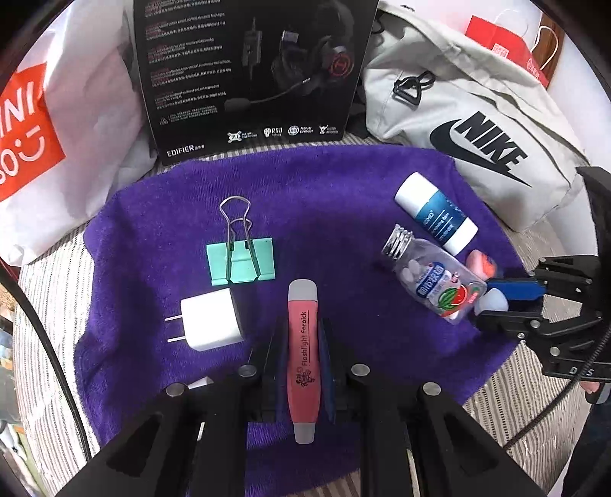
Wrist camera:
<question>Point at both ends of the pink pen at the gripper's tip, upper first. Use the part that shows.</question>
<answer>column 301, row 279 and column 304, row 444</answer>
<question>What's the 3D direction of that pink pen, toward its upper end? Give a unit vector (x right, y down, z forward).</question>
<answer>x=-0.02, y=-0.88, z=0.48</answer>
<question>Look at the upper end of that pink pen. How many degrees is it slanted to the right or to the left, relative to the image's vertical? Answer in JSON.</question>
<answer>{"direction": "left", "degrees": 1}</answer>
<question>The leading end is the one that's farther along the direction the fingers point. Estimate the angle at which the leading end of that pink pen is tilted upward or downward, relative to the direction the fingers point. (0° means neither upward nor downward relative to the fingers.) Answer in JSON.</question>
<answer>{"direction": "up", "degrees": 50}</answer>
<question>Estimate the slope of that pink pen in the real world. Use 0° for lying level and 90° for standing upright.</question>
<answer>5°.</answer>
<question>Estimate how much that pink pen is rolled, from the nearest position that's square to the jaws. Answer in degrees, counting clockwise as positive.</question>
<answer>-1</answer>
